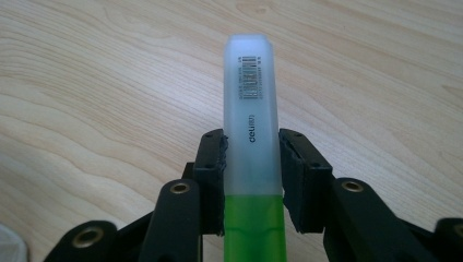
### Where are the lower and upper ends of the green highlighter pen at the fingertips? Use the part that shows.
(259, 261) and (245, 34)

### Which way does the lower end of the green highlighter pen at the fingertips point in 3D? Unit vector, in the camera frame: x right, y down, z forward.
x=0.03, y=0.95, z=-0.31

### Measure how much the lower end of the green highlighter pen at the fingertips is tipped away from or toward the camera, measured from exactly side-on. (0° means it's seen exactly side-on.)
toward the camera by 18°

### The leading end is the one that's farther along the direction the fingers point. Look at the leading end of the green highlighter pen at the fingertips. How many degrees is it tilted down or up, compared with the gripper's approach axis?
up by 54°

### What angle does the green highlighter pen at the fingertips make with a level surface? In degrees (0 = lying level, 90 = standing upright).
4°

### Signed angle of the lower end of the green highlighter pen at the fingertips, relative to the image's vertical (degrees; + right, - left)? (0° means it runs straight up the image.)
3

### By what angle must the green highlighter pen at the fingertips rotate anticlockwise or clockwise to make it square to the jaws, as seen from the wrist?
turn it clockwise by 2°

